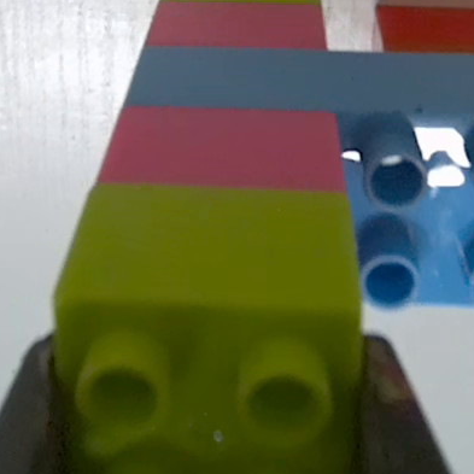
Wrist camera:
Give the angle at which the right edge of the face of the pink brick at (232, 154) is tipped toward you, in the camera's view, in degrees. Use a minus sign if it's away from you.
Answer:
-4
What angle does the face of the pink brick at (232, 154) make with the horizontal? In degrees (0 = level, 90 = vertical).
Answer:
90 degrees
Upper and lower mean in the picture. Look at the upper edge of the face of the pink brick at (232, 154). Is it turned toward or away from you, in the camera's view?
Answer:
Away from me
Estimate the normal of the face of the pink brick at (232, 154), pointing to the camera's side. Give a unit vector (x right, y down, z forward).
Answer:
[0.04, -0.82, -0.57]
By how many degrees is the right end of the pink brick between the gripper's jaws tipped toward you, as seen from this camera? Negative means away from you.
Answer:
0
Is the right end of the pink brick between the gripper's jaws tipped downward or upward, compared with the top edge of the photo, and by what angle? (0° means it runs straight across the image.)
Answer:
Downward by 2 degrees
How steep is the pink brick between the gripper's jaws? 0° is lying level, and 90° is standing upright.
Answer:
1 degree
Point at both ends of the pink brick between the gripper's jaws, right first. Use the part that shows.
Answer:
(344, 154) and (101, 143)
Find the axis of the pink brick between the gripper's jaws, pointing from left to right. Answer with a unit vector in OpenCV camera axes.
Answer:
[1.00, 0.03, 0.01]
